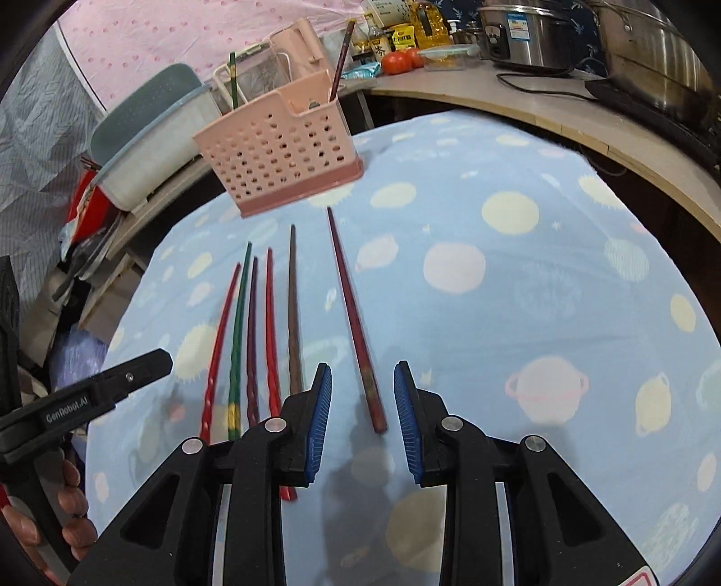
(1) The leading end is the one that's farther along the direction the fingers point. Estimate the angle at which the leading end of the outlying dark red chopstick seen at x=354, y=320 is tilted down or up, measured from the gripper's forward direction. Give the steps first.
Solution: Ends: upper x=328, y=207; lower x=382, y=434
Axis, lower to upper (right, down, forward): x=-0.20, y=-0.71, z=0.67
Fingers: x=0.01, y=-0.22, z=0.98
Result: up by 34°
